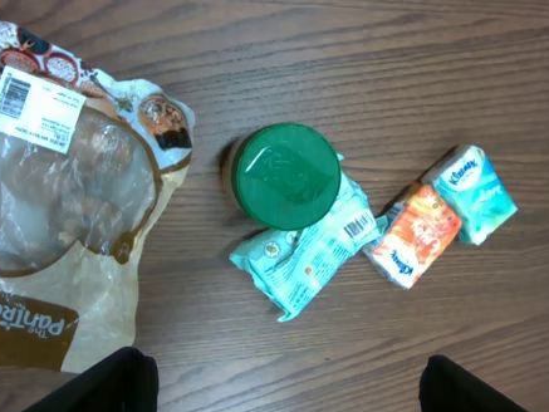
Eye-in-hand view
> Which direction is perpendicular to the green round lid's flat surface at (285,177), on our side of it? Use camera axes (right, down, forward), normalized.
[0.22, 0.12, -0.97]
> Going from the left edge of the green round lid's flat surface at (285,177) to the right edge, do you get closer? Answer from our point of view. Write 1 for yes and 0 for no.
0
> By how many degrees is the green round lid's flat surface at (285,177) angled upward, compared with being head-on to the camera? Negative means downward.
-3
